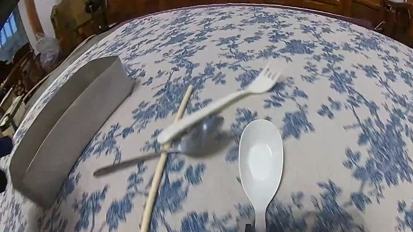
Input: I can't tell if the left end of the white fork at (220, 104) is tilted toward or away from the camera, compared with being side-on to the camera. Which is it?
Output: toward
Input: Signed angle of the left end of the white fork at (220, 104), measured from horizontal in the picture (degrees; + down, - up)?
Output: 28
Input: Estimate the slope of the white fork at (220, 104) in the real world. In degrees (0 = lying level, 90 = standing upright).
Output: 4 degrees
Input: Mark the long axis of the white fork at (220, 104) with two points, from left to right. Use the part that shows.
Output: (158, 141) and (286, 73)
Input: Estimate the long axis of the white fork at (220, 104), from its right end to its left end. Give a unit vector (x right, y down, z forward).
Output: [-0.81, 0.46, -0.35]
